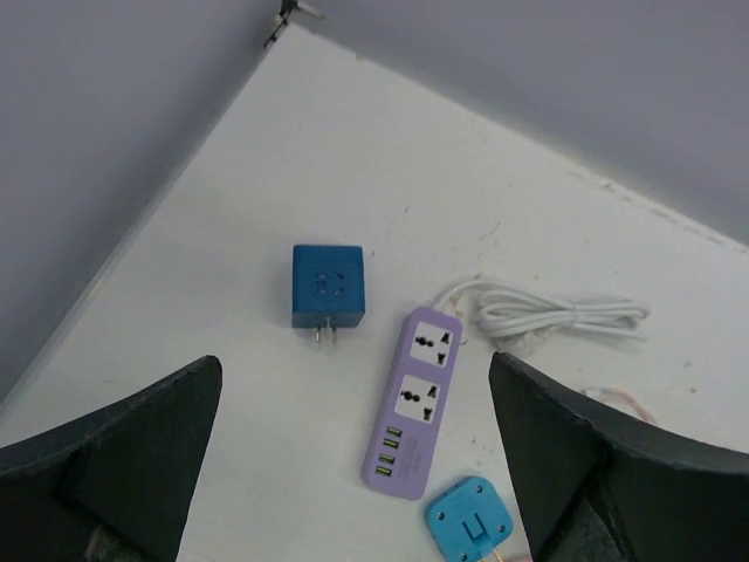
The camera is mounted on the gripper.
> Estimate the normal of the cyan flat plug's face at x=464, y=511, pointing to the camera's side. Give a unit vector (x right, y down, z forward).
x=0.14, y=-0.33, z=-0.93
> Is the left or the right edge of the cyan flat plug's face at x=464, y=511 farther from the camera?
right
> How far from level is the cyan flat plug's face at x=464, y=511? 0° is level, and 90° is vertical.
2°
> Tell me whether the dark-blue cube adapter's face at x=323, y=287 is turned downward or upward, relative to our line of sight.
up
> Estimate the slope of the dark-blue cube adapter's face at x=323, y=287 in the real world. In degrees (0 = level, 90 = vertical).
6°
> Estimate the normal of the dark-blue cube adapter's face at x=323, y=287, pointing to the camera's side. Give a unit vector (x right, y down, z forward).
x=0.16, y=-0.22, z=-0.96
